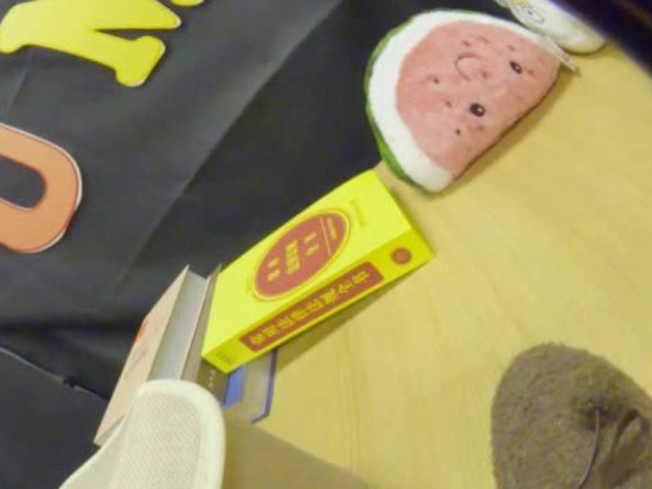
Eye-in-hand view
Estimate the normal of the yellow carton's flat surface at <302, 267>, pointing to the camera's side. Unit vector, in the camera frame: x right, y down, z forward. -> [-0.59, -0.65, -0.47]
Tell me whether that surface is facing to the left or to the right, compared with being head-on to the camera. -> Left.
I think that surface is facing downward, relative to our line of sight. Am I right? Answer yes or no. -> No.
